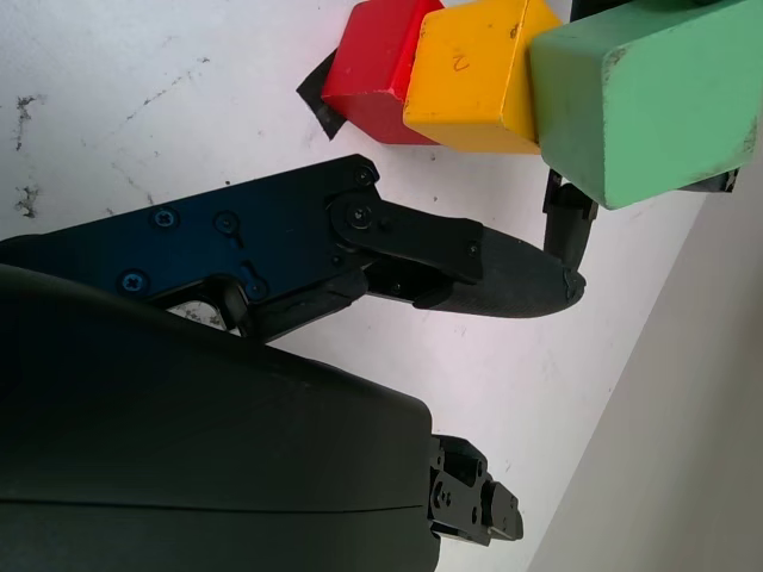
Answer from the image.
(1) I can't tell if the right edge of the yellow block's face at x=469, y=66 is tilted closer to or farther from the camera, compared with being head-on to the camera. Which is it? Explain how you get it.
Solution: Normal (right, down, forward): [-0.66, -0.07, -0.75]
Result: Closer
